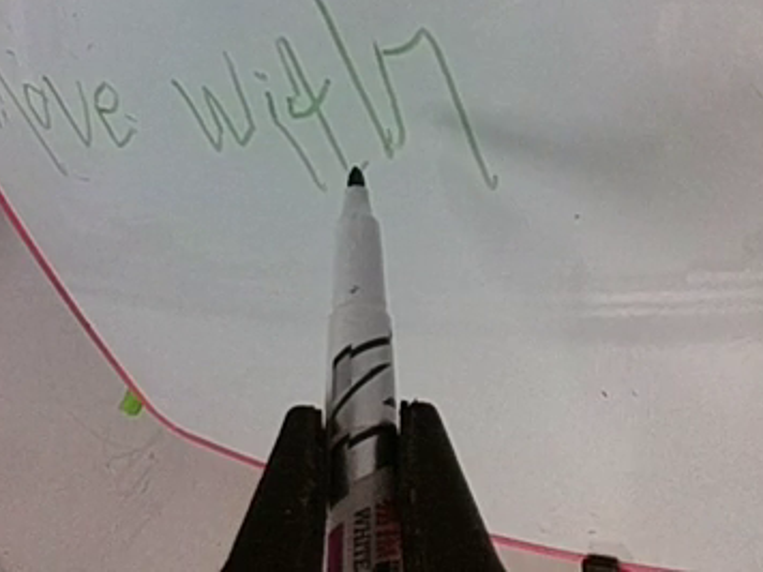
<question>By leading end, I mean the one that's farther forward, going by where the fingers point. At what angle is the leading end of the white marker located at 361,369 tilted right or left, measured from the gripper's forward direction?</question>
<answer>1 degree left</answer>
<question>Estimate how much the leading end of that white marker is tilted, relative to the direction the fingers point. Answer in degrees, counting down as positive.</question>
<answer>0</answer>
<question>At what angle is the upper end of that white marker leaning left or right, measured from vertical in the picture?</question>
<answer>1 degree left</answer>
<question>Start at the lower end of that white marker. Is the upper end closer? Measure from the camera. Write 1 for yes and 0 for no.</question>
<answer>0</answer>
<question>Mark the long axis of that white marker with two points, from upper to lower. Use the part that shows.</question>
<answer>358,168 and 365,571</answer>
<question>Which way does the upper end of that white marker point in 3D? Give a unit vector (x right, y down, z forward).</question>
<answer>(-0.04, -0.69, 0.72)</answer>
